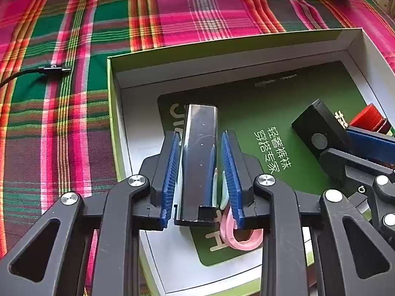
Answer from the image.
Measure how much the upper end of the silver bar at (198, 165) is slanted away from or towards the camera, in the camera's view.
17 degrees away
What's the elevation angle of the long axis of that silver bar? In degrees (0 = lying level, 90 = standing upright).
0 degrees
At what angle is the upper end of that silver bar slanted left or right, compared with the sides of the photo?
4 degrees right
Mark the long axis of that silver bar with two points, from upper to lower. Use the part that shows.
(202, 104) and (193, 226)
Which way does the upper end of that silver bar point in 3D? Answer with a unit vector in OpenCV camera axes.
x=0.07, y=-0.94, z=0.35
